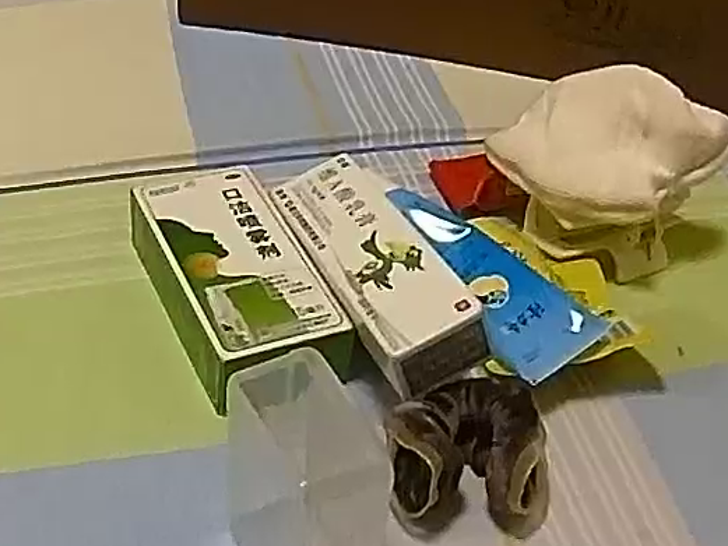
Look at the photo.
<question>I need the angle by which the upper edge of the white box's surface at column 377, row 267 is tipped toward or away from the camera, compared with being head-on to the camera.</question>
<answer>away by 48 degrees</answer>
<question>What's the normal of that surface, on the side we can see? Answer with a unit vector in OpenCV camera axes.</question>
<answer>(-0.27, -0.71, -0.65)</answer>
